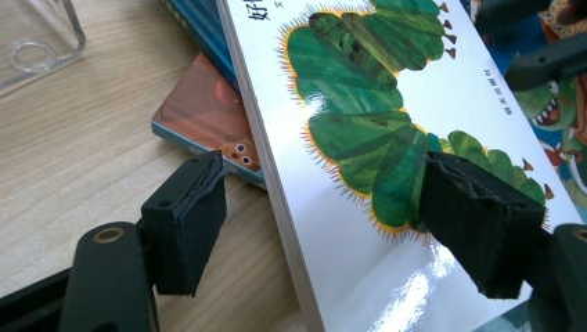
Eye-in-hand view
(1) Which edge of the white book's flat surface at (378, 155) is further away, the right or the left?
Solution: Right.
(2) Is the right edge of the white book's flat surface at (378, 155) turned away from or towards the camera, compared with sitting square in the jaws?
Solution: Away.
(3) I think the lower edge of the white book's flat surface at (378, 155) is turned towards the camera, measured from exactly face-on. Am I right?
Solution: Yes.
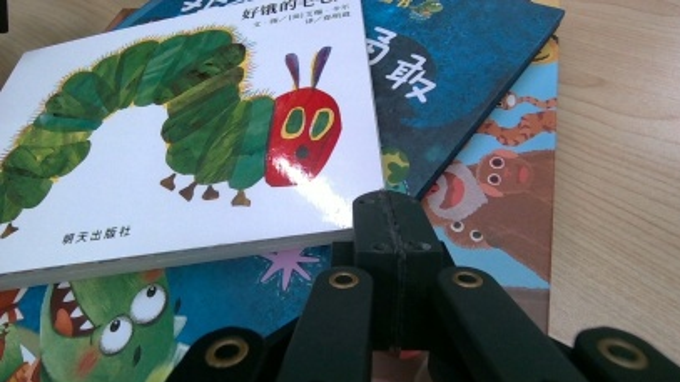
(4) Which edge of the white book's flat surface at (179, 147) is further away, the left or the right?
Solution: Left.
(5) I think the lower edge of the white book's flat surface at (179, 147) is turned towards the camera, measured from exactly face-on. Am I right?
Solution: Yes.
